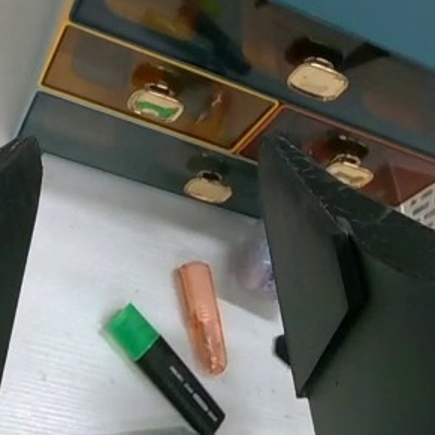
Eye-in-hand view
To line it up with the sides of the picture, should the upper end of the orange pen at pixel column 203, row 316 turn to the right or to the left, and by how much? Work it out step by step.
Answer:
Ends: upper column 190, row 262; lower column 216, row 374
Result: turn it right by 13 deg
